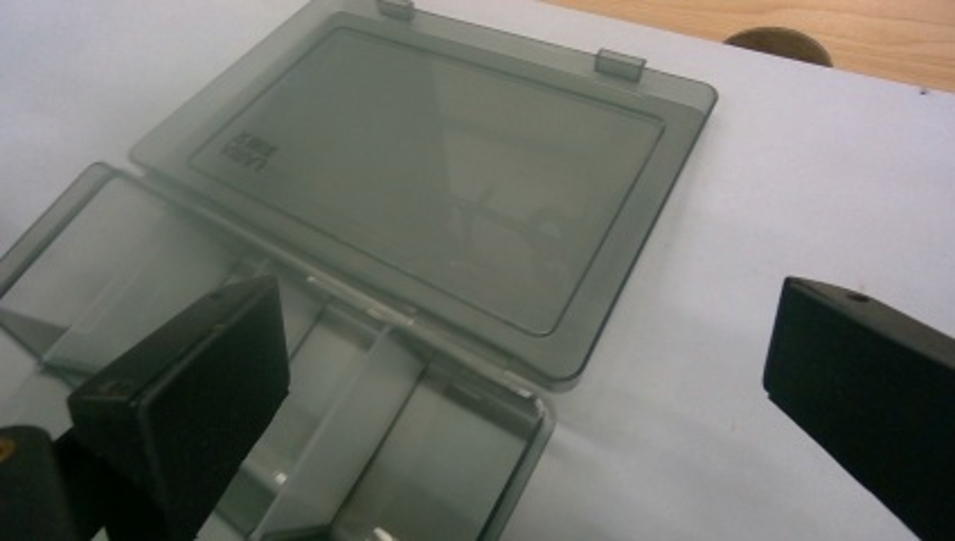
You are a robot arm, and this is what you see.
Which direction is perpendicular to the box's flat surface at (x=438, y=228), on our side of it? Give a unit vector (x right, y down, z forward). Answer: x=-0.17, y=-0.41, z=-0.90
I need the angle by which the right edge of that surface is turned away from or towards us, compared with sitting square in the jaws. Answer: 10 degrees towards
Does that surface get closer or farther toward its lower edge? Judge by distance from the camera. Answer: closer
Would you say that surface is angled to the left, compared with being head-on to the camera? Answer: yes
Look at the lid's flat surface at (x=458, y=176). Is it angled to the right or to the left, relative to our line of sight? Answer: left
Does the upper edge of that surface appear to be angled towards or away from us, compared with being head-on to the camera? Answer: away
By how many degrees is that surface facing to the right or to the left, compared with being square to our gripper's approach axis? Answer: 14 degrees left
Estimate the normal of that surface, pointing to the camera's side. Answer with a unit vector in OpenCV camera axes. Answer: x=-0.17, y=-0.40, z=-0.90
